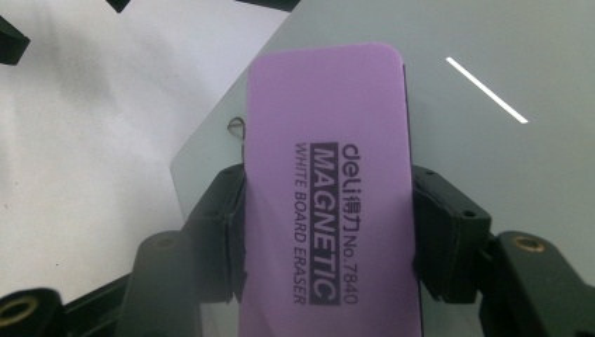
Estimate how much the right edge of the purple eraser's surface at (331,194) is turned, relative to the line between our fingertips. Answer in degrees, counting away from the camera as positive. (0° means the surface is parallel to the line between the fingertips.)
-10
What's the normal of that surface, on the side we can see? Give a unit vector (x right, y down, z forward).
(-0.17, -0.18, -0.97)
